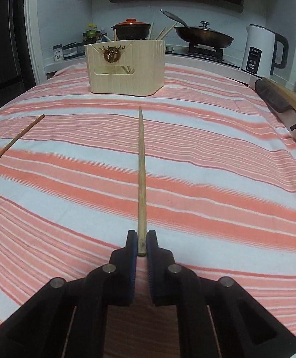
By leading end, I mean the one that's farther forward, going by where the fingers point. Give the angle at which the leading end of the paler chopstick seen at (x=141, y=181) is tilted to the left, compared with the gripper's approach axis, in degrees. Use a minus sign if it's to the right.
0
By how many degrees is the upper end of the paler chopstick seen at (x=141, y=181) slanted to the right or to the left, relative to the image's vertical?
0 degrees
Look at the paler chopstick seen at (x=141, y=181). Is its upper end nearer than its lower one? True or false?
False
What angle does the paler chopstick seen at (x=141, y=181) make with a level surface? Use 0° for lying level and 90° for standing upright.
0 degrees
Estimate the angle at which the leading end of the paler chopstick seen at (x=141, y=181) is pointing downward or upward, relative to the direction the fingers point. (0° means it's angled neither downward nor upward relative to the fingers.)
37 degrees up
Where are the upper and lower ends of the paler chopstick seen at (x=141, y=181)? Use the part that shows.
(x=141, y=106) and (x=142, y=256)
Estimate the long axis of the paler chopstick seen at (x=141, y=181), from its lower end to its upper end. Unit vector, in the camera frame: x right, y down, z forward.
x=-0.03, y=-0.74, z=0.67
